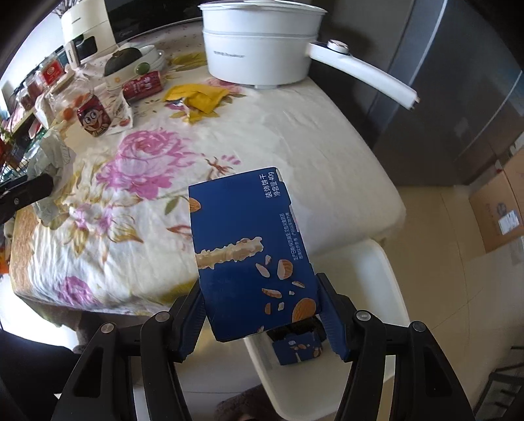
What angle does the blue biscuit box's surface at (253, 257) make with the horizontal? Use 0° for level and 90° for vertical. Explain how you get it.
Normal (right, down, forward): (0.02, -0.39, -0.92)
Up: (0.04, -0.45, -0.89)
Result: 4 degrees
